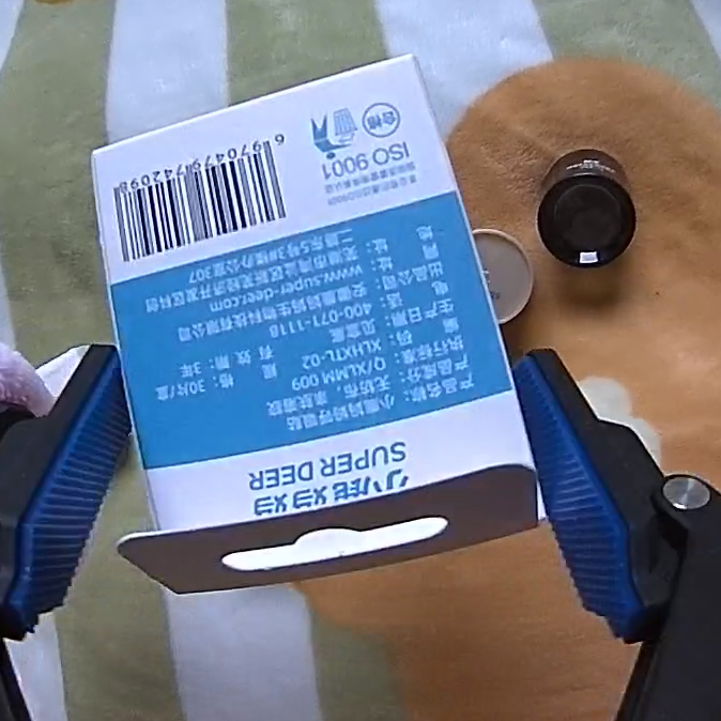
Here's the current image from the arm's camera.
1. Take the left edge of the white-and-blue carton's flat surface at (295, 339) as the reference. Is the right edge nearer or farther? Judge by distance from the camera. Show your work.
Normal (right, down, forward): [-0.19, -0.17, -0.97]
Result: nearer
